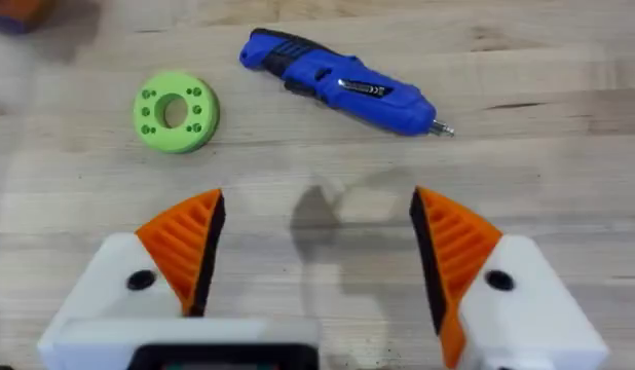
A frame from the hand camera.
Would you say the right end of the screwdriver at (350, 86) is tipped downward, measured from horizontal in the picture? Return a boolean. true
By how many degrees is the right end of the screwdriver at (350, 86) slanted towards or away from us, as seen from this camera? 11 degrees towards us
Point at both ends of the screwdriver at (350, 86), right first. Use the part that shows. (454, 133) and (245, 38)
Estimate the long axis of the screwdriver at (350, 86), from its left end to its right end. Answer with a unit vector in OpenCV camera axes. [0.88, 0.45, -0.13]
